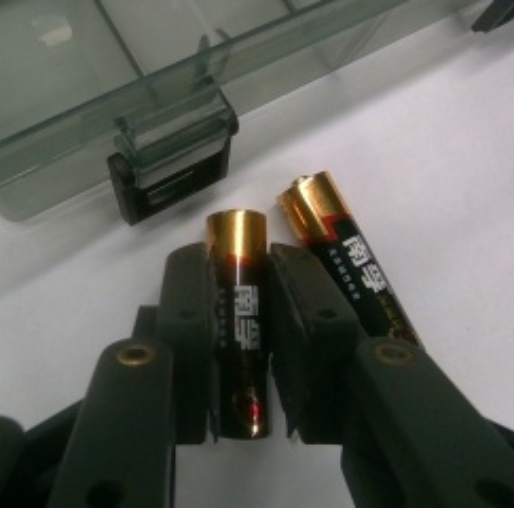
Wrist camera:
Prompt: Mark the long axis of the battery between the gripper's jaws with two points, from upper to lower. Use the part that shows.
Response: (237, 210) and (245, 439)

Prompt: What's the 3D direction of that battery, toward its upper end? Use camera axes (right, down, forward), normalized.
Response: (-0.04, -0.99, 0.13)

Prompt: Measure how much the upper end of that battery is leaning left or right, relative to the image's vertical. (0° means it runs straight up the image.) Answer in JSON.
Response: {"direction": "left", "degrees": 2}

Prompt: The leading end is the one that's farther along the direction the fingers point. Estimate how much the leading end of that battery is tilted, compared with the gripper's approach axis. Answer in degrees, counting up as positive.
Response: 65

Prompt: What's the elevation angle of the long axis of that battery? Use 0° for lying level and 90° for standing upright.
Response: 2 degrees

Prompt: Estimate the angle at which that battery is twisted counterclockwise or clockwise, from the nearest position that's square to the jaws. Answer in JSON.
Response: {"direction": "counterclockwise", "degrees": 1}

